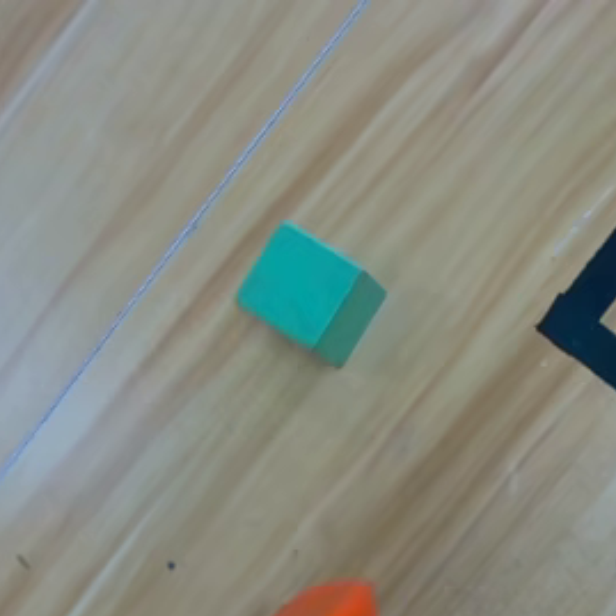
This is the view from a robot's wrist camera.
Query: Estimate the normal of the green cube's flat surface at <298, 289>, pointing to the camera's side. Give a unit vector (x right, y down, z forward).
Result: [-0.36, -0.25, -0.90]
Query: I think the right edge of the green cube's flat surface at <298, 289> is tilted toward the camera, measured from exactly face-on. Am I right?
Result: Yes.
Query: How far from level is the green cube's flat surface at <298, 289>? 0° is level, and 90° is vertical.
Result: 3°.
